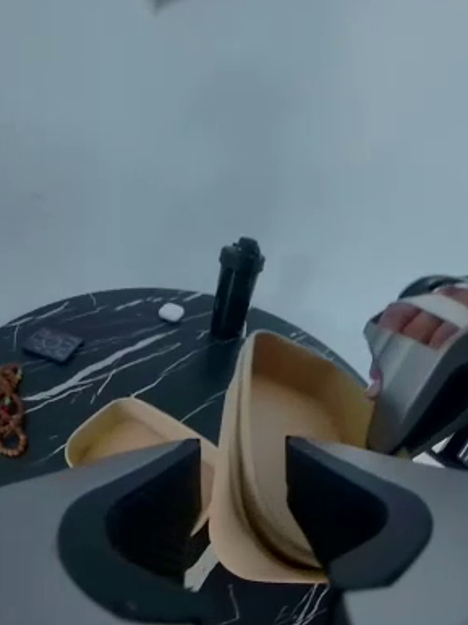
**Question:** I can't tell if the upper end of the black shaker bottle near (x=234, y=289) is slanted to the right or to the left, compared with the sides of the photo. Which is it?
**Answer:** Right

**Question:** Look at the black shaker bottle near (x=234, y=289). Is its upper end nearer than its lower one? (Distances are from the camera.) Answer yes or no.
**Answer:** Yes

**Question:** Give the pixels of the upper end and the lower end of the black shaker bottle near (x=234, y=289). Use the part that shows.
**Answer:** (x=245, y=237) and (x=222, y=339)

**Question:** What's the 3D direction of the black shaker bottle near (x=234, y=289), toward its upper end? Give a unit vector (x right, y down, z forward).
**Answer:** (0.20, -0.84, -0.50)

